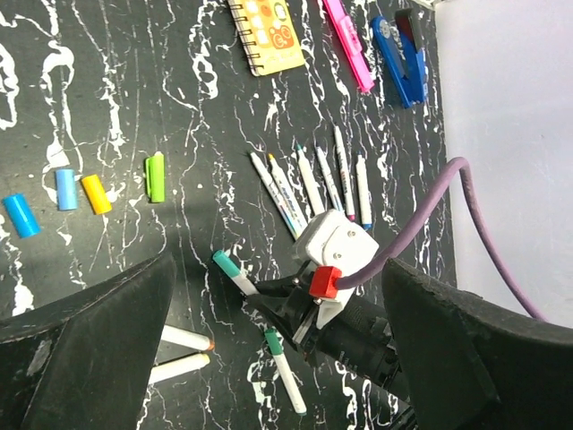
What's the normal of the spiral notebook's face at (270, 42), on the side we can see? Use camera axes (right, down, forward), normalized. x=0.69, y=-0.02, z=-0.72
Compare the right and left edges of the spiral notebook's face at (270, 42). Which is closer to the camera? left
